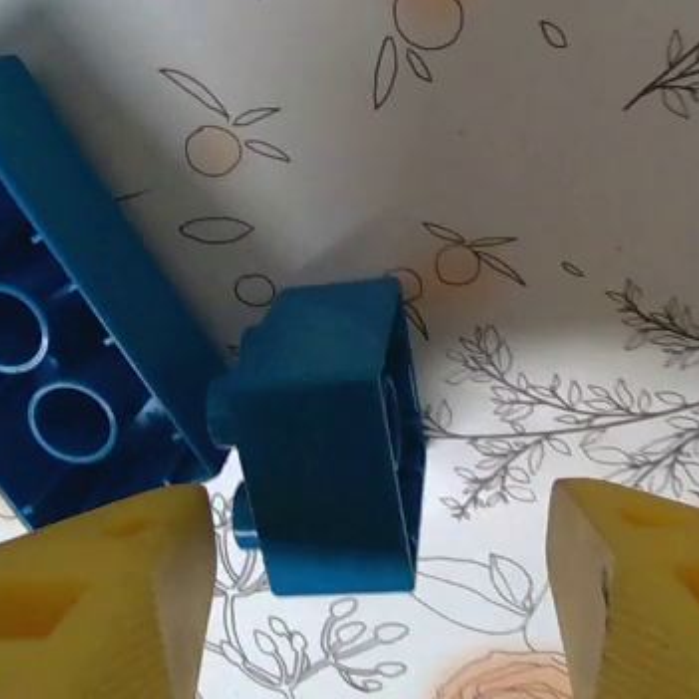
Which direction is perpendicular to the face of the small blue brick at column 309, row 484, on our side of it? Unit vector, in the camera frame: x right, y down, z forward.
(-0.19, 0.50, -0.84)
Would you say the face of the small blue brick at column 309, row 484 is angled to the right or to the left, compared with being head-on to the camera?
to the left
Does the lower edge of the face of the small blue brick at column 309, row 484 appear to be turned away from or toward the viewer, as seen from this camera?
away from the viewer
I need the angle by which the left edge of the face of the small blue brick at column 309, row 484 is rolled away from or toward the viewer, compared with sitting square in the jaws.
away from the viewer by 10°
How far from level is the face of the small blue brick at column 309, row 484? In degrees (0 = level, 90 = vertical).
5°
